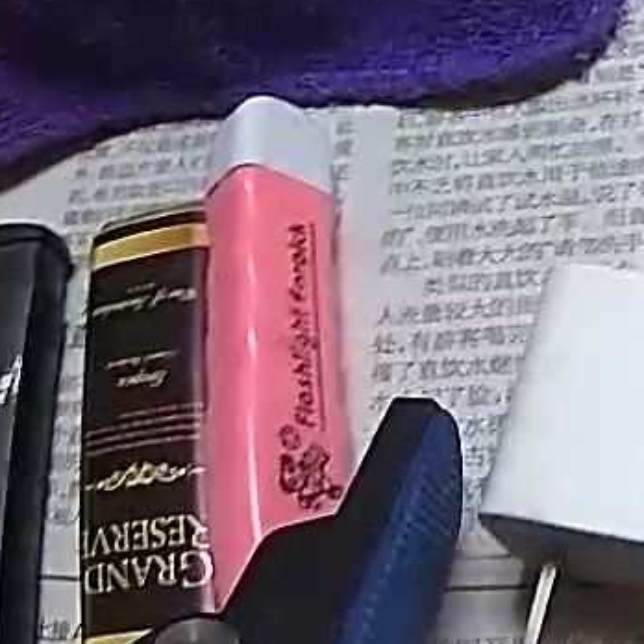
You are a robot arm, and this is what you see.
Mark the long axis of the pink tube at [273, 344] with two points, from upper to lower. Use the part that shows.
[281, 99] and [277, 588]
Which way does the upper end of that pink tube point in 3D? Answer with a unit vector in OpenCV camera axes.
x=0.00, y=-0.89, z=0.46
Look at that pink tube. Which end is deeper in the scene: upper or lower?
The upper end.
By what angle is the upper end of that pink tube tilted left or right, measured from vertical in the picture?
0 degrees.
